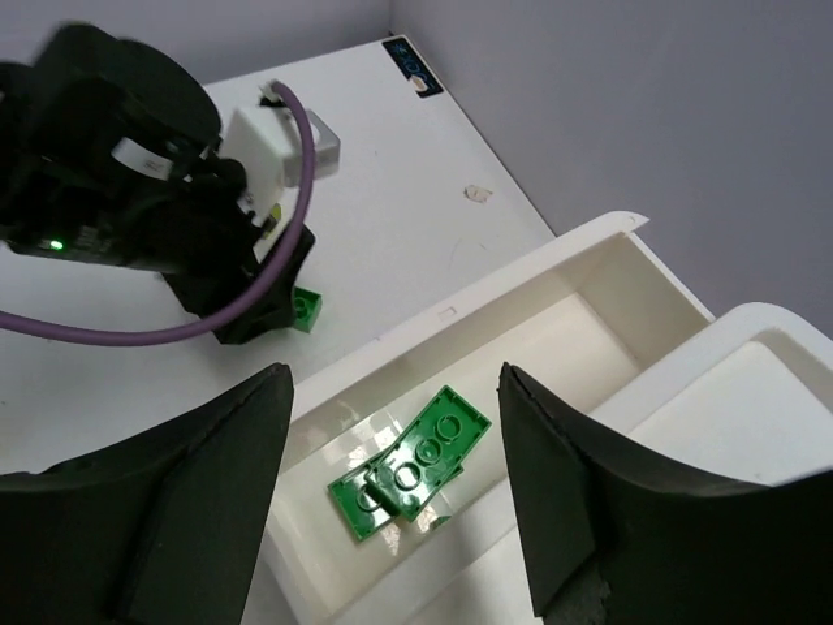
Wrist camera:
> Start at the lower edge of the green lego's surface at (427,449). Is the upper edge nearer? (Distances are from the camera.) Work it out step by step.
Normal (right, down, forward): (0.13, -0.47, -0.87)
Result: No.
